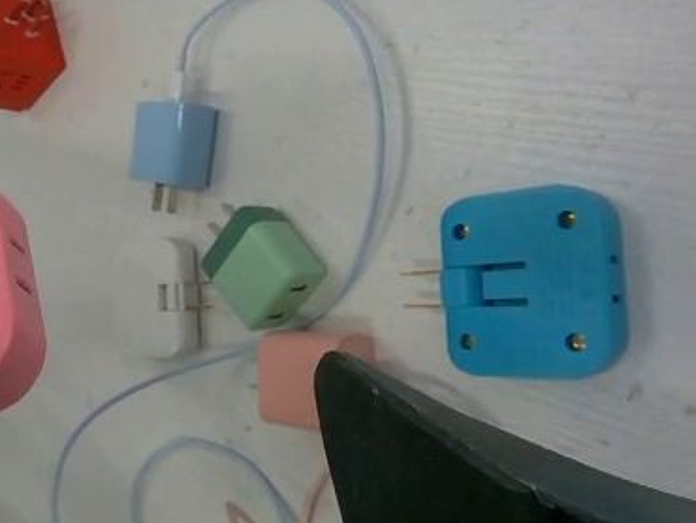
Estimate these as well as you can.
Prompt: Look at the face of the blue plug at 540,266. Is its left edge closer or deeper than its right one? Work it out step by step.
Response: Normal (right, down, forward): (-0.58, -0.01, -0.81)
Result: Deeper

